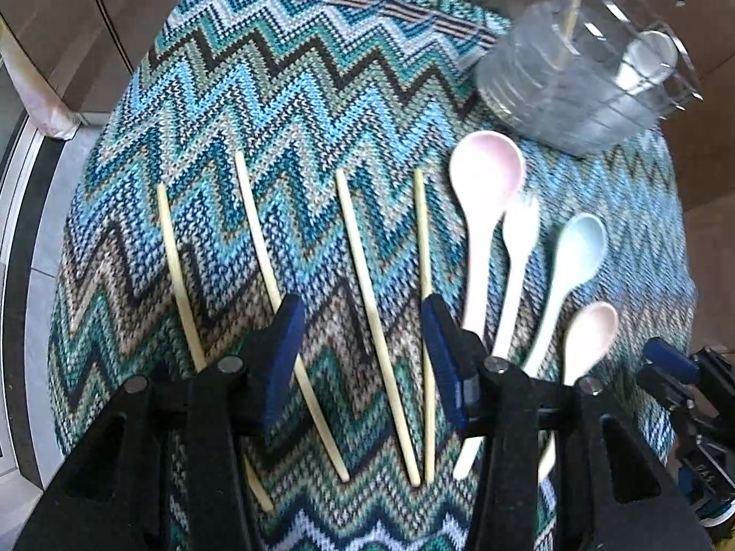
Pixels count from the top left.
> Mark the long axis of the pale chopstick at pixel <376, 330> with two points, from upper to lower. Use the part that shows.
<338, 170> and <417, 485>
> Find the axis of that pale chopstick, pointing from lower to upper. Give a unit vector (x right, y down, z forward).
x=-0.24, y=-0.97, z=0.05
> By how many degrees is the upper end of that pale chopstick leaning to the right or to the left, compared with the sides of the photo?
left by 14°
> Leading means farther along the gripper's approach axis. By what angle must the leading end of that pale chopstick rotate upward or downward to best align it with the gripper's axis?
turn it down by 61°
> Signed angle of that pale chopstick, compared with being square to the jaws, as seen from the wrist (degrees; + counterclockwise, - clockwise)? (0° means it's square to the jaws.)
16
